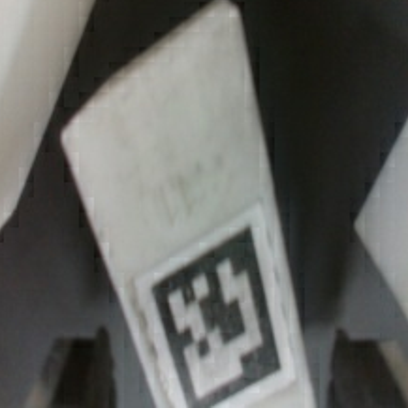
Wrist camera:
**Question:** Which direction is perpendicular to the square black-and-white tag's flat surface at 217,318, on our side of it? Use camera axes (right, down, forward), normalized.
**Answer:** [0.03, 0.42, -0.90]

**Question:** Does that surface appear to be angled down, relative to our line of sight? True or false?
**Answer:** true

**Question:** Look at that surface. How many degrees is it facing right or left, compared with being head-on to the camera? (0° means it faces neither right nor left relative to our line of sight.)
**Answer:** right by 5 deg

